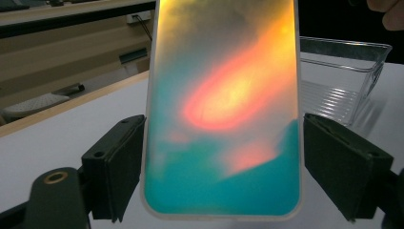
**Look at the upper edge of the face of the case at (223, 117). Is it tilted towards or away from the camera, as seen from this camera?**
away

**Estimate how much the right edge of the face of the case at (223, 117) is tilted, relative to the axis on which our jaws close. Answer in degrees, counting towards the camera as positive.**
1

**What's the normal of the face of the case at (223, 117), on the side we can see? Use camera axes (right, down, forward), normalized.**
[-0.03, -0.16, -0.99]

